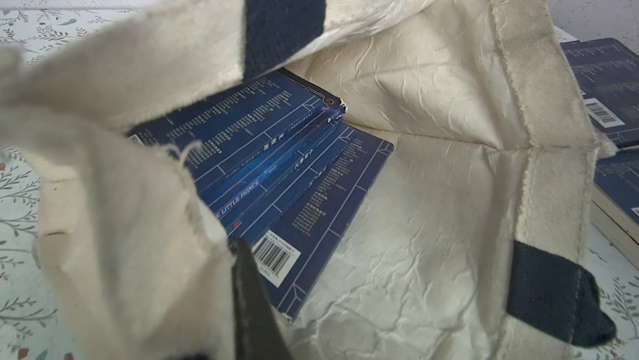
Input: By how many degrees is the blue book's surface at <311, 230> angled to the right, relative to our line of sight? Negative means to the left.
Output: 21
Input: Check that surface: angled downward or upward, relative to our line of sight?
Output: Up
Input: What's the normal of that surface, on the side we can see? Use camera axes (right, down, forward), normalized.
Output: (0.35, -0.51, -0.79)
